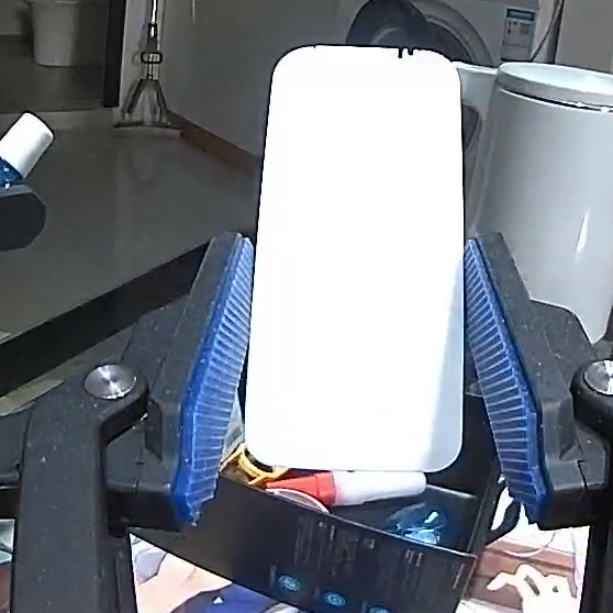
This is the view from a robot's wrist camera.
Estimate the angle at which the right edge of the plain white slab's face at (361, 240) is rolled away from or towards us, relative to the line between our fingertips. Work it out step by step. Normal (right, down, forward): [-0.05, -0.13, -0.99]
Line between the fingertips: [1.00, 0.01, -0.07]
Result: away from us by 1°
